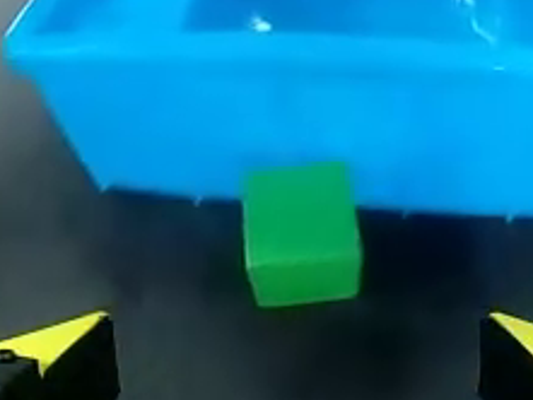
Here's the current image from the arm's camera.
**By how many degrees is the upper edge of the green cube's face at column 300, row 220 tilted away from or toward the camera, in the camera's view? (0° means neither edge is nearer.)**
away from the camera by 29°

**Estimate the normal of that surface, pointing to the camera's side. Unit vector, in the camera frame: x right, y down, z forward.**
x=-0.16, y=-0.52, z=-0.84

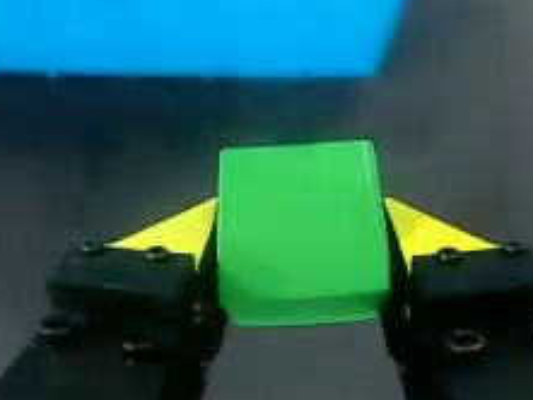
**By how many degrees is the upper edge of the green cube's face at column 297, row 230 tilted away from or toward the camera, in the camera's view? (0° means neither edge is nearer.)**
away from the camera by 19°

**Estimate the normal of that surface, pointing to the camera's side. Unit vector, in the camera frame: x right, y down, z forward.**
x=-0.07, y=-0.39, z=-0.92

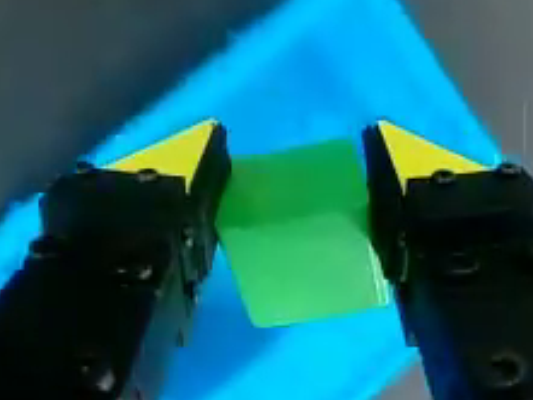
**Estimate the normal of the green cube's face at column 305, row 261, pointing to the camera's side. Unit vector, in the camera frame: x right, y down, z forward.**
x=-0.08, y=0.52, z=-0.85

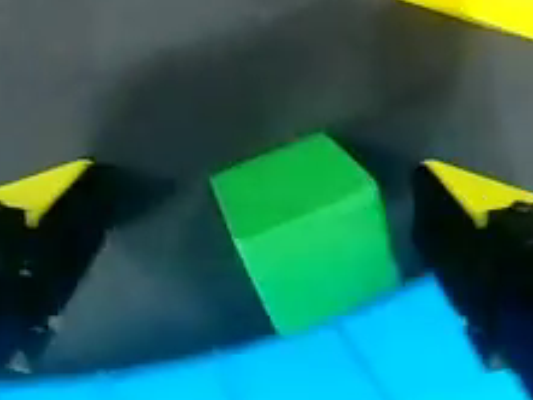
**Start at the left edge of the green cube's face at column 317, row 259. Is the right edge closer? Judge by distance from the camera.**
no

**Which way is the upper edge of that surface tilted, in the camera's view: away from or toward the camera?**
toward the camera

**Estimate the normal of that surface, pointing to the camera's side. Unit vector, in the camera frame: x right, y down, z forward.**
x=0.21, y=0.48, z=-0.85

